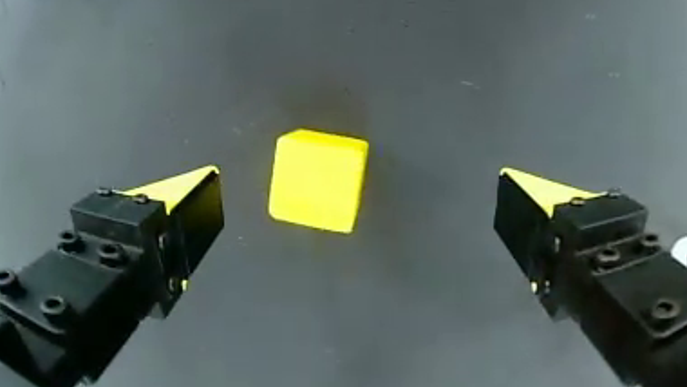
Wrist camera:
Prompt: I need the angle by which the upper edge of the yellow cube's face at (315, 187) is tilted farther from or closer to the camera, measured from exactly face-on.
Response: 11 deg closer

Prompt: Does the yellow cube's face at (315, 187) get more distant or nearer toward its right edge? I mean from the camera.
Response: nearer

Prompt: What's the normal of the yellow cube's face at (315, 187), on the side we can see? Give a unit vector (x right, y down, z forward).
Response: (-0.11, 0.21, -0.97)

